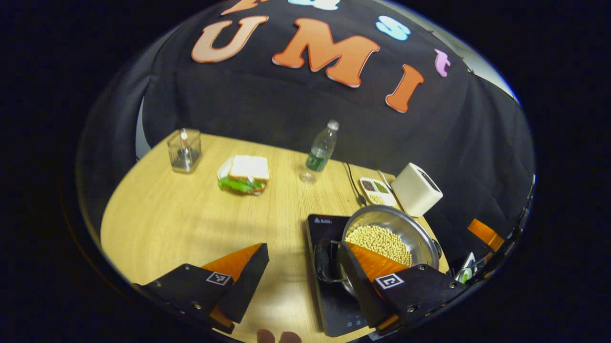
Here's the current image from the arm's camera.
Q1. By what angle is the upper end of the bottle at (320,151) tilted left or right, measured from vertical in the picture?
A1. 27 degrees right

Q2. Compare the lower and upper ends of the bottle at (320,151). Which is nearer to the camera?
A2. The upper end

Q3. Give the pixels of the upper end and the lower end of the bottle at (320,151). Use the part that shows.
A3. (336,120) and (305,182)

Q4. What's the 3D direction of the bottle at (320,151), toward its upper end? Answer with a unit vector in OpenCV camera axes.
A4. x=0.35, y=-0.83, z=-0.42

